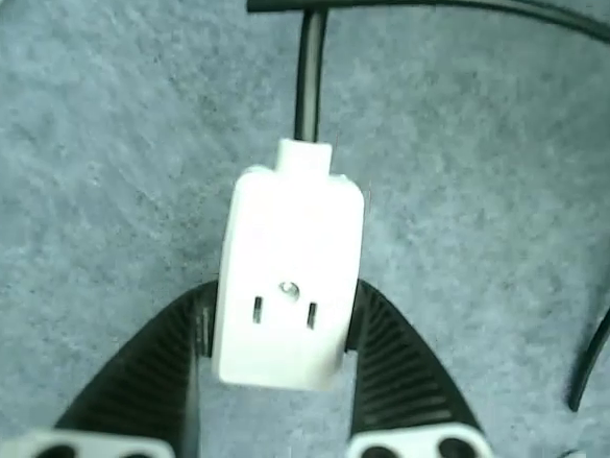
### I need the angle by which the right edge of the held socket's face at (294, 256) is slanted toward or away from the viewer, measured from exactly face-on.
2 degrees away from the viewer

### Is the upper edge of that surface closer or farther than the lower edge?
closer

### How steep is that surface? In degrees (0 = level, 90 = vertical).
14 degrees

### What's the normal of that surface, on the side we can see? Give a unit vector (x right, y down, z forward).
x=0.06, y=0.16, z=-0.99

